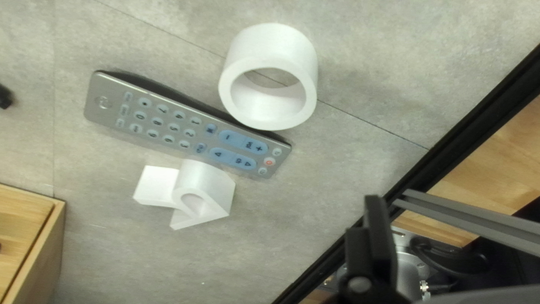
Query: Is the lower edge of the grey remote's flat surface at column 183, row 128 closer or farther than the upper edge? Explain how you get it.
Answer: Normal (right, down, forward): (-0.03, 0.70, -0.71)
Result: farther
